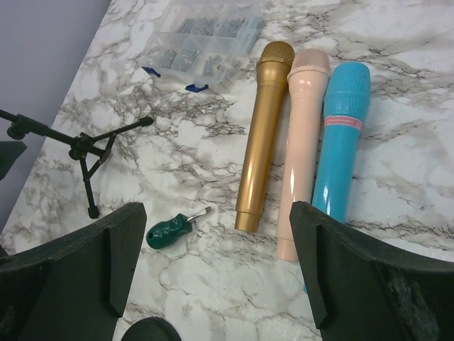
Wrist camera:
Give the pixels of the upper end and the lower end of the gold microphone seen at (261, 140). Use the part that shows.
(278, 41) and (246, 231)

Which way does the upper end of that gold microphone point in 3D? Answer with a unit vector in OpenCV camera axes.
x=0.18, y=-0.97, z=0.16

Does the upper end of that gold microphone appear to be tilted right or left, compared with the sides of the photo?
right

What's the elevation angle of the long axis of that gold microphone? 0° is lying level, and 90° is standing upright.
4 degrees

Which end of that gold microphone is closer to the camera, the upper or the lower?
lower

